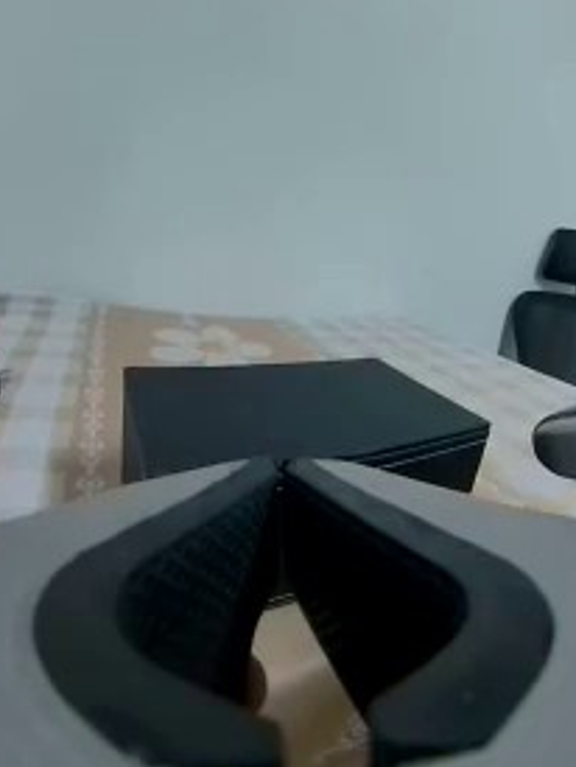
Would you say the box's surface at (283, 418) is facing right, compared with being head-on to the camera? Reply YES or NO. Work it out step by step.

Normal (right, down, forward): (0.14, -0.90, -0.41)
Result: YES

